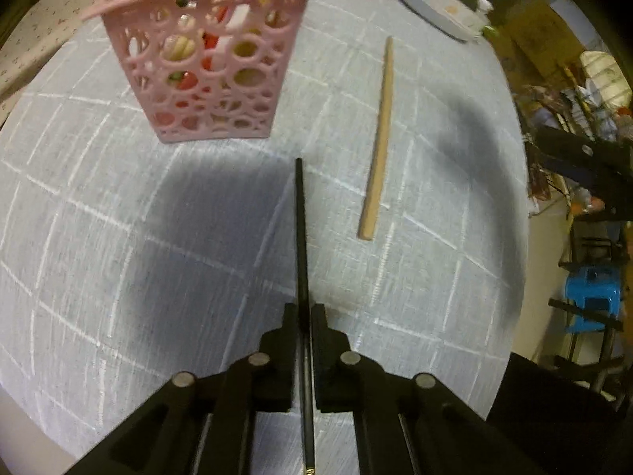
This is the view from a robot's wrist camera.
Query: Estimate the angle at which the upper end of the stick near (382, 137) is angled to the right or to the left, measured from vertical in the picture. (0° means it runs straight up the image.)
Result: 7 degrees right
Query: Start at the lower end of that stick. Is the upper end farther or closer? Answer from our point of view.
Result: farther
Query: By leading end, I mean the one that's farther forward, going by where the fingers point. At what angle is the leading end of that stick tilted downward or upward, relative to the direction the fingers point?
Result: 64 degrees up
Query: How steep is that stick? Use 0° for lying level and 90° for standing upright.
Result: 1 degree
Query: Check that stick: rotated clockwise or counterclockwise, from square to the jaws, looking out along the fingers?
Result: CW
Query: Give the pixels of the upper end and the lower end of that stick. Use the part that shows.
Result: (389, 36) and (366, 240)
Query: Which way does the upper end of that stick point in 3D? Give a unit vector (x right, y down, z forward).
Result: [0.24, -0.94, 0.24]
